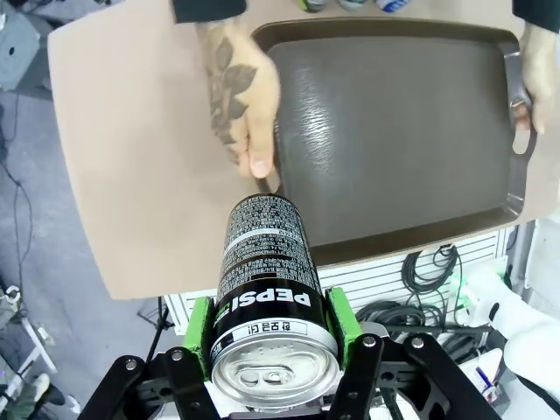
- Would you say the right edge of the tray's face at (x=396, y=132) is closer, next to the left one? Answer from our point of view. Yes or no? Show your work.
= Normal (right, down, forward): x=0.09, y=0.34, z=-0.94
Result: No.
